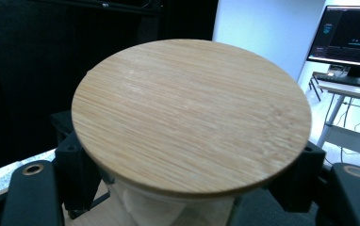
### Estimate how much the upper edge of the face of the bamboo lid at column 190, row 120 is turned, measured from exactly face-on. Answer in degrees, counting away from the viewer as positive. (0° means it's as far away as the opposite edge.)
43

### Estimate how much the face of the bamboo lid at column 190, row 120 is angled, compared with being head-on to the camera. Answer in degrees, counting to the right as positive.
6

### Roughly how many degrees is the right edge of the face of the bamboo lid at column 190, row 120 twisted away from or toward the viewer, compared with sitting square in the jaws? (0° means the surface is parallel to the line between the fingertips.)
2 degrees toward

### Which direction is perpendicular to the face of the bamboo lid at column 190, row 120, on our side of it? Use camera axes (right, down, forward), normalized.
(0.04, -0.70, -0.71)

